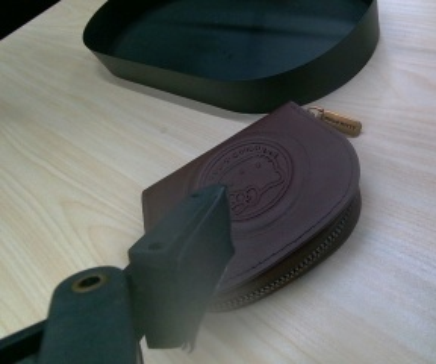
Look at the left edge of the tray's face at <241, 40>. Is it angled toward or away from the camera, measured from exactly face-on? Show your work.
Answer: Normal (right, down, forward): x=-0.48, y=-0.54, z=-0.70
Result: Away.
